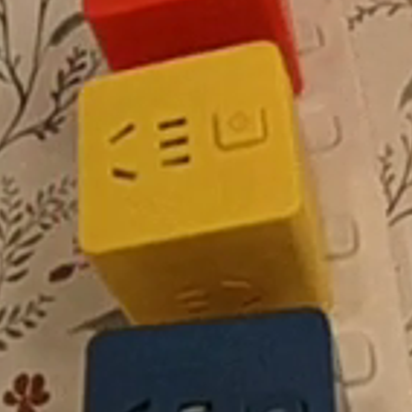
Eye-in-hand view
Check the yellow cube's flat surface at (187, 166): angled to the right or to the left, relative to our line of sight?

to the left

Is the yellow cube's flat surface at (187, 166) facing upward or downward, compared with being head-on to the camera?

upward

